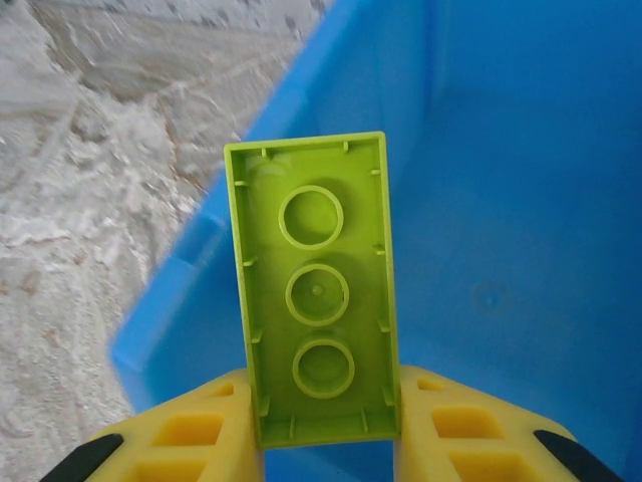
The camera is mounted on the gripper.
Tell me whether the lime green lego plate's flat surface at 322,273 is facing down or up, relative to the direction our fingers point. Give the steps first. Normal (right, down, forward): (0.00, 0.04, -1.00)
Fingers: (0.00, -0.43, 0.91)
Result: Up.
